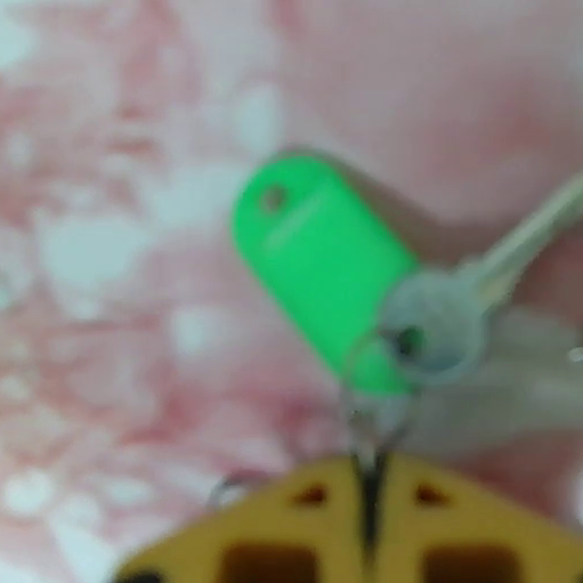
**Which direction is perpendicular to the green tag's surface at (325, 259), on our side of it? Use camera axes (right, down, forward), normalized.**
(-0.50, -0.04, -0.86)

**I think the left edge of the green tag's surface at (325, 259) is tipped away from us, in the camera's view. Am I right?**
Yes.

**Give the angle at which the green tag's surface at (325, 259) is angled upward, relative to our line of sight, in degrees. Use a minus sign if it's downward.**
5

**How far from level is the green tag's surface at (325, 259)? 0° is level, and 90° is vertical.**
13°.

